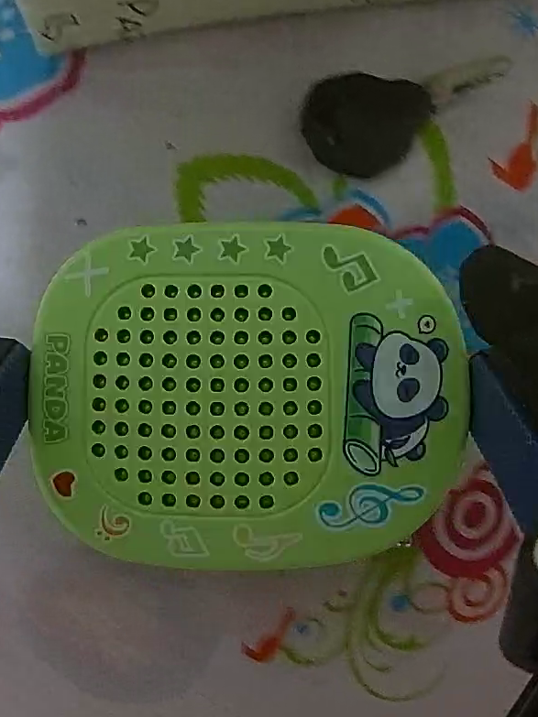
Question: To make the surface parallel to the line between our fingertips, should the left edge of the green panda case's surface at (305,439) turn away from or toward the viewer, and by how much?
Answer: Turn it toward the viewer by 2 degrees.

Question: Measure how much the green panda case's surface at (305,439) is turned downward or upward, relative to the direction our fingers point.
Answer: Up by 36 degrees.

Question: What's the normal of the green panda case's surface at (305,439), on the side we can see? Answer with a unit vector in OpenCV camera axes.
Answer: x=0.02, y=-0.07, z=-1.00

